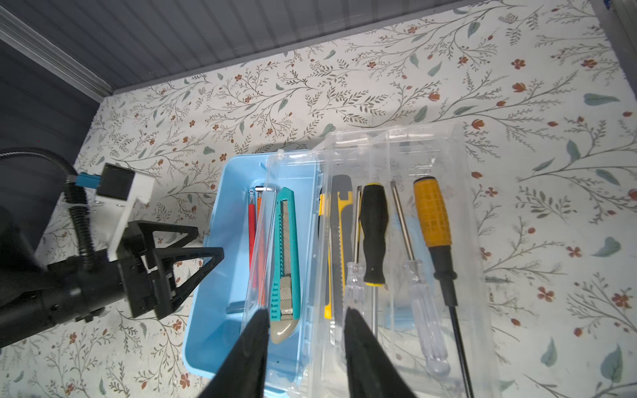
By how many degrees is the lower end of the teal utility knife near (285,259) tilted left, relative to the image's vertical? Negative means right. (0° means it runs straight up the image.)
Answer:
0
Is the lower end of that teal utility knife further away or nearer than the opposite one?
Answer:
Nearer.
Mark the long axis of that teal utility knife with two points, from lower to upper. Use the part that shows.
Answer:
(284,343) and (285,187)
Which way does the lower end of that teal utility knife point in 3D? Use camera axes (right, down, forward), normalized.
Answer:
(0.06, 0.91, -0.40)
